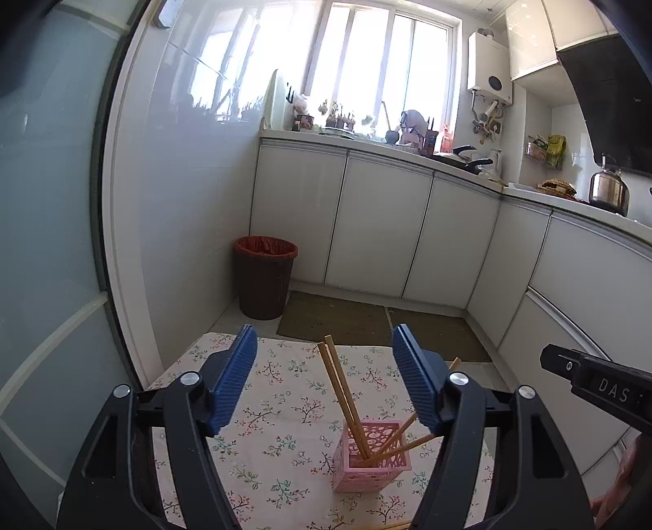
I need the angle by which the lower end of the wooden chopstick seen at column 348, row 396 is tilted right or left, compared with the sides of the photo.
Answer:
Right by 20 deg.
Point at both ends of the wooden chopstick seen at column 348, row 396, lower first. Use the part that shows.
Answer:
column 370, row 457 and column 327, row 335
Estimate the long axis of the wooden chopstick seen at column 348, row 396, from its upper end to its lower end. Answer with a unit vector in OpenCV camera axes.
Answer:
[0.31, 0.93, -0.17]
